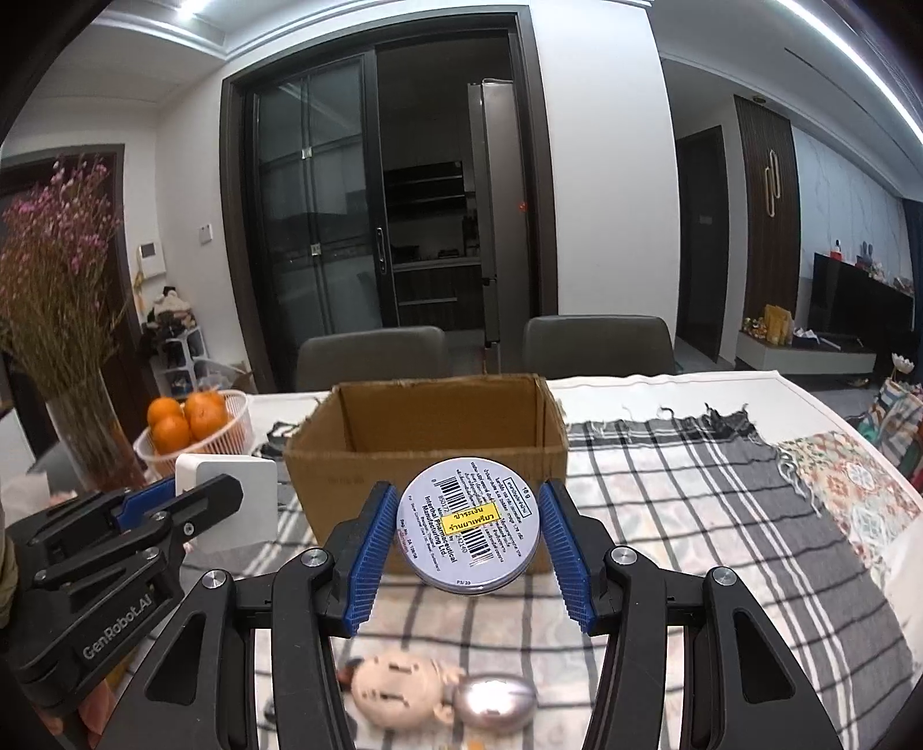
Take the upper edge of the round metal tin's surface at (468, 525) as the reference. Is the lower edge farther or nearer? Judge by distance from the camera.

nearer

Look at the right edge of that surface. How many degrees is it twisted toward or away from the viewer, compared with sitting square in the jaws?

2° toward the viewer

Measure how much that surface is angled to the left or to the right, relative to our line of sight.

2° to the left

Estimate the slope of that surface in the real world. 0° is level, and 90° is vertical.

21°

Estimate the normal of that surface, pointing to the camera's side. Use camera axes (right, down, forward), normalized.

[-0.05, -0.72, -0.69]

